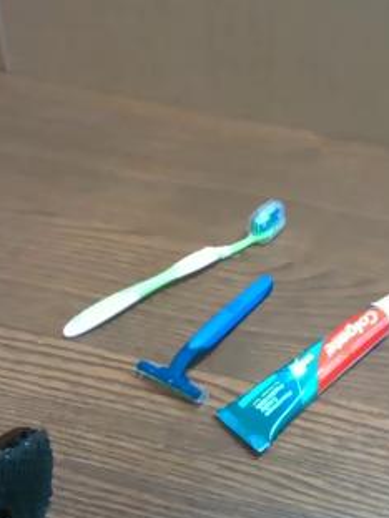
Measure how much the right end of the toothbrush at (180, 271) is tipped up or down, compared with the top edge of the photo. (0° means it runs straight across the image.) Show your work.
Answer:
Ends: right (290, 217); left (61, 330)
Result: up by 26 deg
